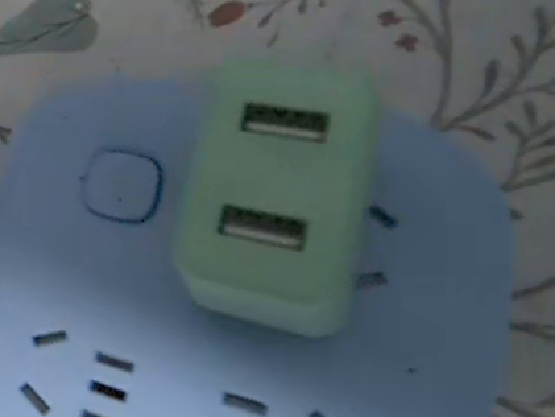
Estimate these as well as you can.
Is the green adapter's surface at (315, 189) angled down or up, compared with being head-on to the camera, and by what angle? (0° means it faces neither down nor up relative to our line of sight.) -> 12 degrees up
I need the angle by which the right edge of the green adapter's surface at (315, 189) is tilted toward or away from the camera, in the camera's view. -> 0 degrees
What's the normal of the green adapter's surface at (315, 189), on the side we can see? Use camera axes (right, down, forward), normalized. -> (-0.03, -0.19, -0.98)
